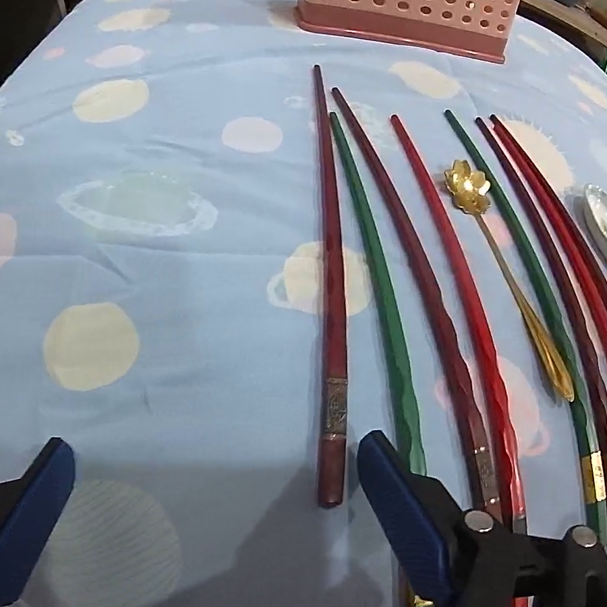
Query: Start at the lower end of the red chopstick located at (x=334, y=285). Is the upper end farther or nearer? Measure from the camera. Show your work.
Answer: Ends: upper (x=315, y=65); lower (x=327, y=507)
Axis, lower to upper (right, down, forward): x=0.02, y=-0.87, z=0.50
Result: farther
